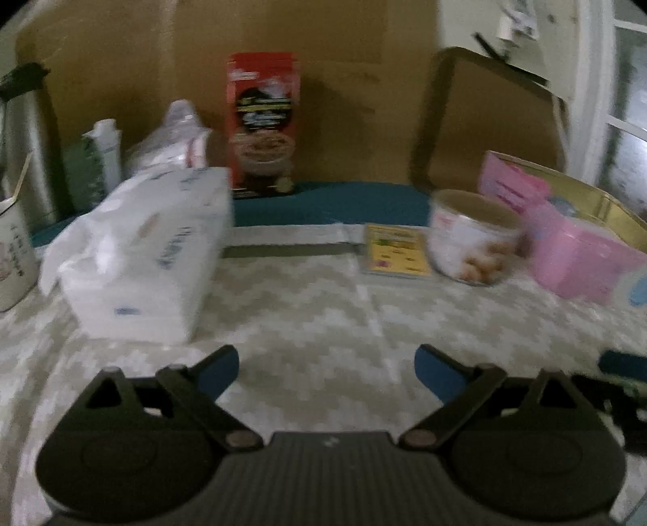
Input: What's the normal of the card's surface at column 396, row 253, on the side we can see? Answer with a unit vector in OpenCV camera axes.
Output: x=0.02, y=-0.82, z=-0.58
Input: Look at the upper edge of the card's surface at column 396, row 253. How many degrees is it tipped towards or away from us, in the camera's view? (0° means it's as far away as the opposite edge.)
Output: away by 58°
